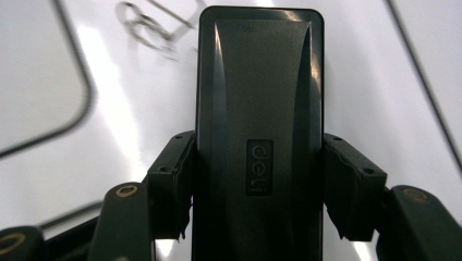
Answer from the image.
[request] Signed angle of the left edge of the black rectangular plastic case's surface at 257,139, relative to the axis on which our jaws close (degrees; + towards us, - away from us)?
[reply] -2
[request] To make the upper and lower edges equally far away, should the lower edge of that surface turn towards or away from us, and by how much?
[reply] Turn it away from us by 1 degree.
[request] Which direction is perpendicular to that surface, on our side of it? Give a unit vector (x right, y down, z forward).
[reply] (-0.02, -0.06, -1.00)
